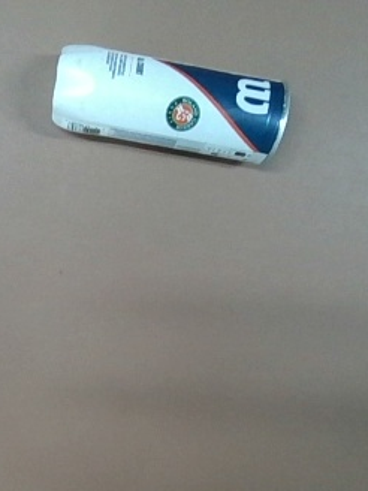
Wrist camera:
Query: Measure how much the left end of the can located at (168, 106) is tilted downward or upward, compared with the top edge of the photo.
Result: upward by 11 deg
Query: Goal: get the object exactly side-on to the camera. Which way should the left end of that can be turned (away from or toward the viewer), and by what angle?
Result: turn it away from the viewer by 8 deg
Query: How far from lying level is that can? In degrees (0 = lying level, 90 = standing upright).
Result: 0 deg
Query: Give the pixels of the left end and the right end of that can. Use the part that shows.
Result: (54, 84) and (284, 130)
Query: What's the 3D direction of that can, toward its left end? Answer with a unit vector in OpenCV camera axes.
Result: x=-0.96, y=-0.19, z=-0.20
